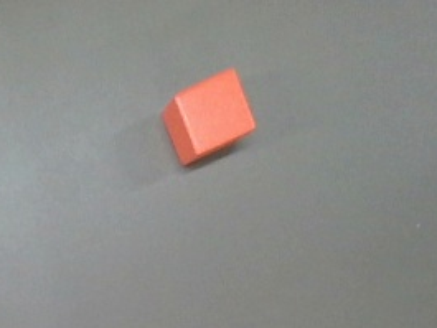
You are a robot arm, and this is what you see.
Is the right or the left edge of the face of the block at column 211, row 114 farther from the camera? the right edge
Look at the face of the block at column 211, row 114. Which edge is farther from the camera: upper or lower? the upper edge
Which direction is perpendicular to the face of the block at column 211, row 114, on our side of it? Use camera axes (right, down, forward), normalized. x=0.28, y=-0.16, z=-0.95
